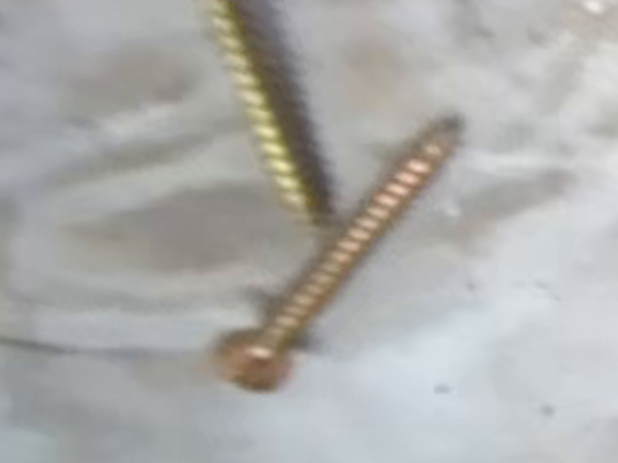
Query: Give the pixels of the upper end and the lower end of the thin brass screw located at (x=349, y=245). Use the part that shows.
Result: (x=456, y=119) and (x=233, y=384)
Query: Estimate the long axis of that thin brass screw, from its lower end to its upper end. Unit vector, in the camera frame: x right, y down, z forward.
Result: (0.39, -0.57, -0.73)
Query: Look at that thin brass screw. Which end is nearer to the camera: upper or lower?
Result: upper
